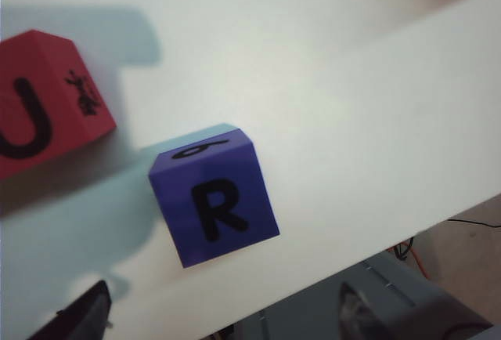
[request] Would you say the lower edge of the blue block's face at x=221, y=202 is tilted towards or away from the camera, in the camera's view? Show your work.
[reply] Normal (right, down, forward): [0.16, 0.24, -0.96]
Result: away
